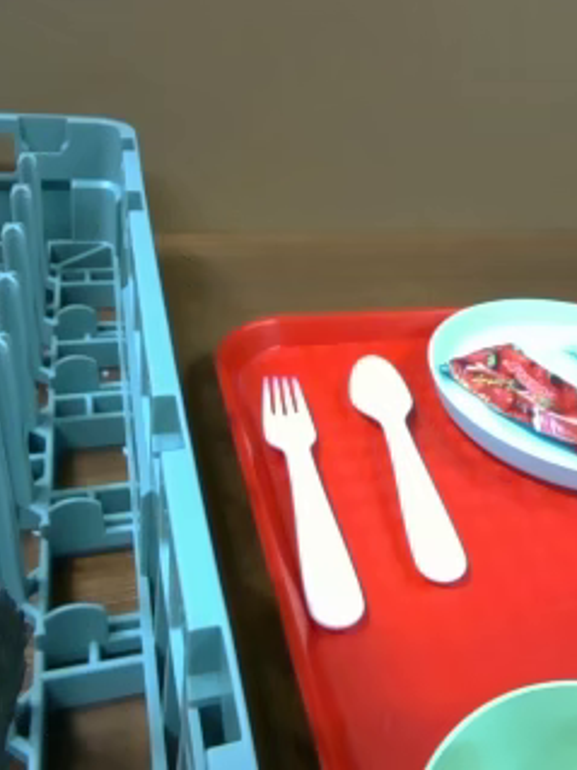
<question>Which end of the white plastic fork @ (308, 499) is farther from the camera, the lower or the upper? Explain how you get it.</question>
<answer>Ends: upper (277, 376); lower (342, 628)
Axis, lower to upper (right, down, forward): x=-0.16, y=-0.57, z=0.81
Result: upper</answer>
